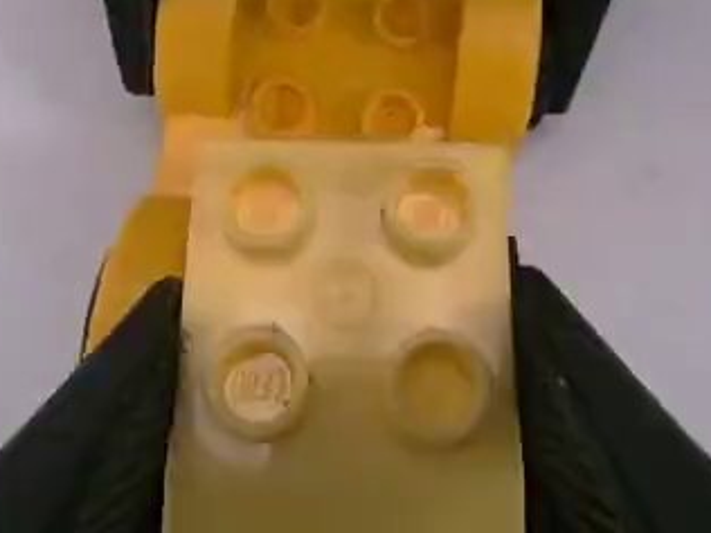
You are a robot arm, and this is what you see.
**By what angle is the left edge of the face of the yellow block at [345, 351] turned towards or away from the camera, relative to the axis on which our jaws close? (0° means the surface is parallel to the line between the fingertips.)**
1° towards the camera

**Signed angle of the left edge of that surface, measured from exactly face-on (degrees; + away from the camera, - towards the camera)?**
-1

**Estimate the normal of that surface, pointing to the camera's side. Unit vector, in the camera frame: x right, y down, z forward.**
(0.03, -0.08, -1.00)

